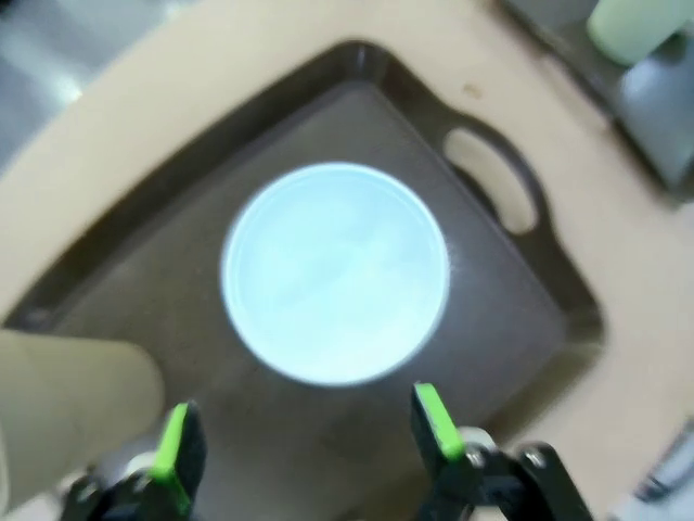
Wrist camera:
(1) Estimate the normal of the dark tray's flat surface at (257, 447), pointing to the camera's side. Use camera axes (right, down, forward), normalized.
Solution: [0.01, -0.13, -0.99]
